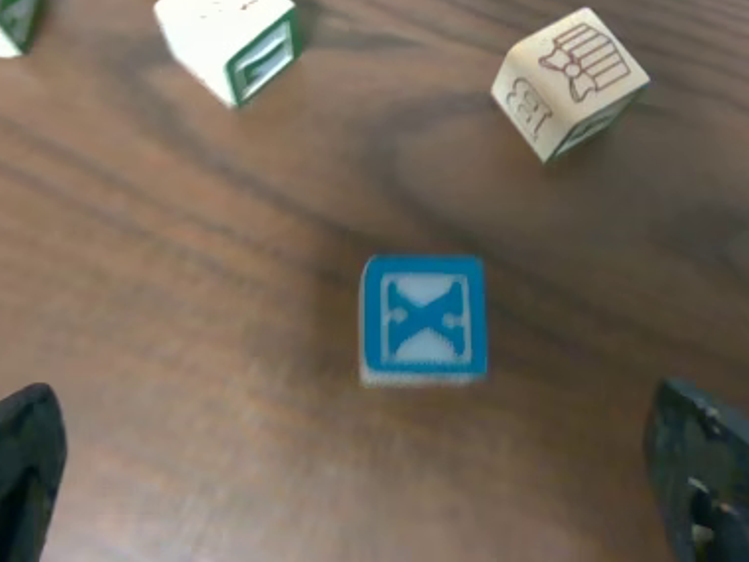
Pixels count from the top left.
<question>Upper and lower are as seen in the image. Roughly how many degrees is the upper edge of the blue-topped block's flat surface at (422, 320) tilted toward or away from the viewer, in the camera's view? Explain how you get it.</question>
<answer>Normal (right, down, forward): [0.03, -0.24, -0.97]
Result: 11° away</answer>
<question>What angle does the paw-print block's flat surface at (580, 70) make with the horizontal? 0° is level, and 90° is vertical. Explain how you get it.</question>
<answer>Normal (right, down, forward): [0.05, -0.22, -0.97]
Up: [0.06, -0.21, -0.98]
Result: 1°</answer>
